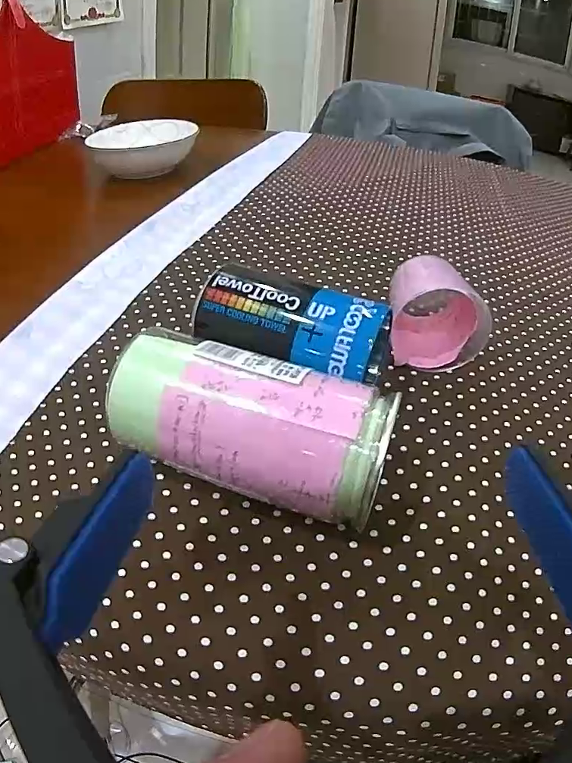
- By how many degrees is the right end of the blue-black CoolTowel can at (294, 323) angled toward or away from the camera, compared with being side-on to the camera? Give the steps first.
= Ends: right (390, 352); left (199, 294)
Axis, left to right (right, down, forward): (0.90, 0.31, -0.30)
Result: Toward by 20°.
